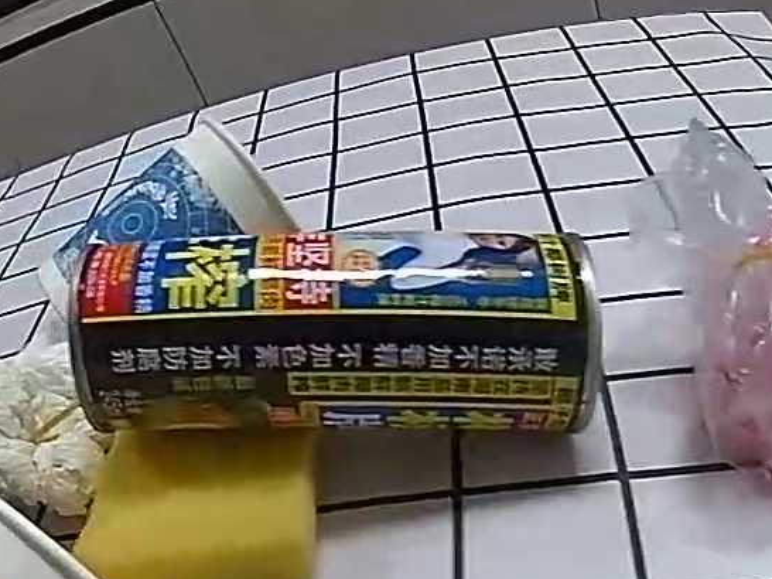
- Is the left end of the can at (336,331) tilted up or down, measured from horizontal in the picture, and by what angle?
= 1° up.
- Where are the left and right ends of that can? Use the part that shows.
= (69,334) and (600,344)
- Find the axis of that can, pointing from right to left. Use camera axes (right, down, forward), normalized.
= x=-1.00, y=0.00, z=-0.02
